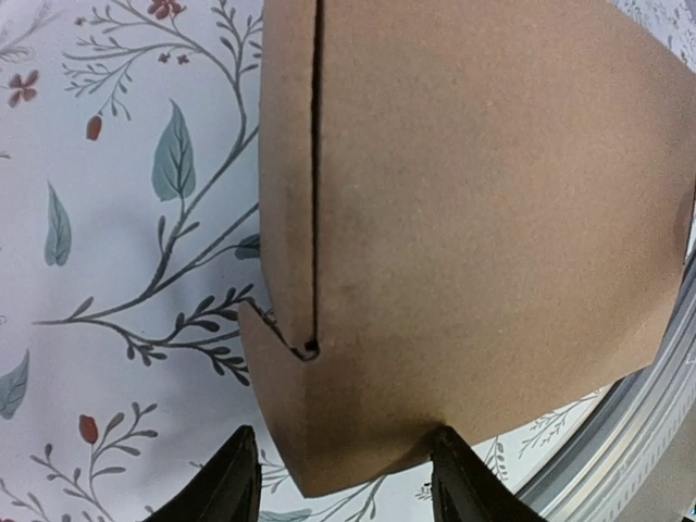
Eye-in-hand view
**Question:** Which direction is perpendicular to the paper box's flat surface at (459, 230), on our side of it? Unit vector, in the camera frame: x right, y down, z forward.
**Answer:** [0.34, 0.28, -0.90]

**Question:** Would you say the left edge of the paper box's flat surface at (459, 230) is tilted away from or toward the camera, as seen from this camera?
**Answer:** Toward

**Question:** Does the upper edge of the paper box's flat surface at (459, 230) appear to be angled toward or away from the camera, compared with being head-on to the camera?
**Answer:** Toward

